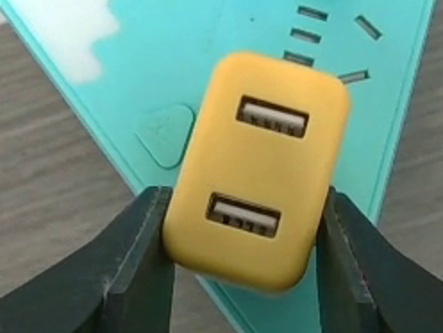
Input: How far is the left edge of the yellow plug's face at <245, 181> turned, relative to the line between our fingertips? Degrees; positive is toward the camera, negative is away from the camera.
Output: -2
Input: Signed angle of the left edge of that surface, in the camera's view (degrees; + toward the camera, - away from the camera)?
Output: -3
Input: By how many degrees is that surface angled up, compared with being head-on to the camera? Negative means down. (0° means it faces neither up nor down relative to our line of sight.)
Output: 5
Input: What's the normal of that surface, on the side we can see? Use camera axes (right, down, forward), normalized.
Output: x=-0.08, y=-0.11, z=-0.99
